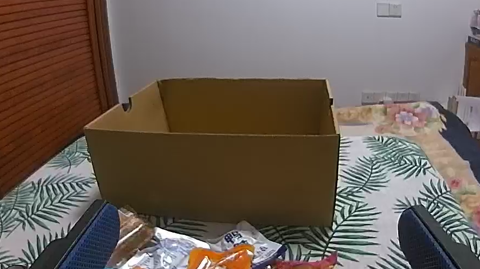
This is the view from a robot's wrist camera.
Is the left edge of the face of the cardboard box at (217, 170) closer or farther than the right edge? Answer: Farther.
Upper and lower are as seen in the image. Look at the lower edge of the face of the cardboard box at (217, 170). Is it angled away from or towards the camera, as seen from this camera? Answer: Away.
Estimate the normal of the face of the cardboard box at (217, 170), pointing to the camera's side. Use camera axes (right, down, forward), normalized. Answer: (-0.18, 0.44, -0.88)
